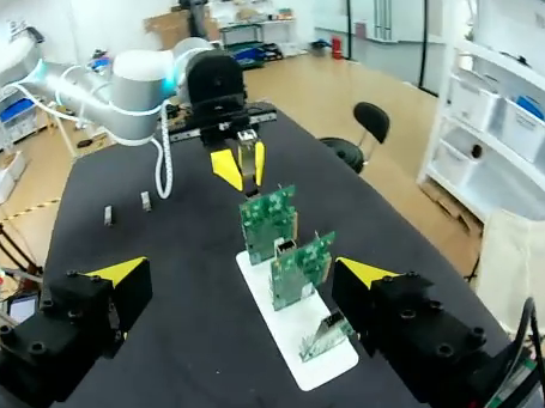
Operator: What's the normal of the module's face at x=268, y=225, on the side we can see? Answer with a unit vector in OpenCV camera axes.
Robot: x=0.44, y=0.61, z=-0.66
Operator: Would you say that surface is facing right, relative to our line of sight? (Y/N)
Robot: Y
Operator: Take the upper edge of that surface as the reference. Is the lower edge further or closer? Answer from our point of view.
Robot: further
